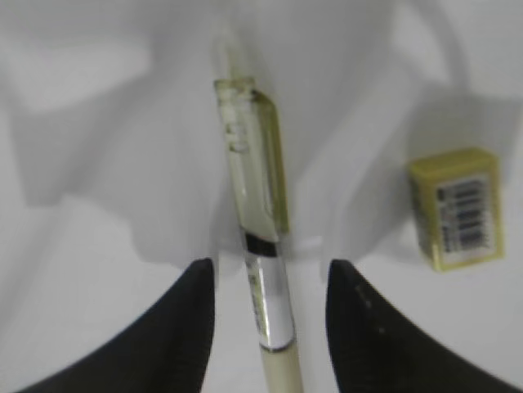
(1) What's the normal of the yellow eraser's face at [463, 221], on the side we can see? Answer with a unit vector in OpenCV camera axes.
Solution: [0.01, 0.32, -0.95]
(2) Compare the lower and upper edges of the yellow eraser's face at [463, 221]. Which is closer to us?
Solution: the upper edge
